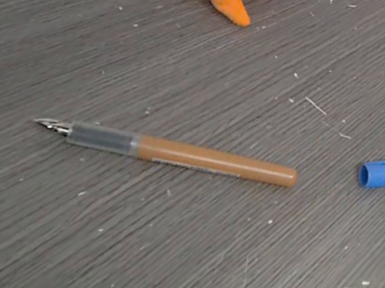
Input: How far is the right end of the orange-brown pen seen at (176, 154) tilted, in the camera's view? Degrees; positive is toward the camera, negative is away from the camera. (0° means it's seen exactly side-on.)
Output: -1
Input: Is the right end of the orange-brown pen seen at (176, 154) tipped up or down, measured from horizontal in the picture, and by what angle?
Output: down by 12 degrees
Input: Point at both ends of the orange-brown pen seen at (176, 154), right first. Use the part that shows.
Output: (297, 179) and (33, 124)
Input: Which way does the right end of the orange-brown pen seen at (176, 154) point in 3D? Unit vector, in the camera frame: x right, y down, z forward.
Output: (0.97, 0.23, 0.04)
